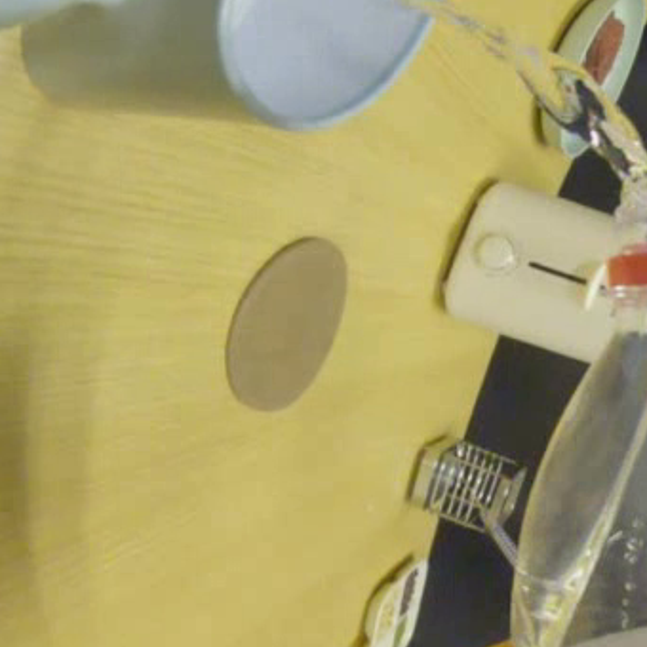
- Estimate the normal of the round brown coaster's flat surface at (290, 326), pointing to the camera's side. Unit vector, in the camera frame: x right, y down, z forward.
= (0.82, 0.32, -0.47)
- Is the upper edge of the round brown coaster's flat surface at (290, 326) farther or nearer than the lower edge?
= nearer
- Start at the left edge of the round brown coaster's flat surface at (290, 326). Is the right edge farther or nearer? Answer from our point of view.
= farther
